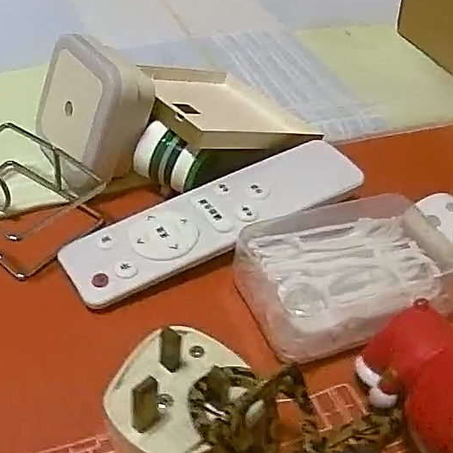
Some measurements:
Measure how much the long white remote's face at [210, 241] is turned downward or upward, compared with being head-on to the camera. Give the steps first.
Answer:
Normal (right, down, forward): (0.00, -0.69, -0.72)
Result: upward by 43°
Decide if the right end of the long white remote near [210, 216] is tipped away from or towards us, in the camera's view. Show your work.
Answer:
Ends: right [350, 148]; left [71, 287]
Axis, left to right (right, down, forward): (0.82, -0.42, 0.40)
Result: away from us
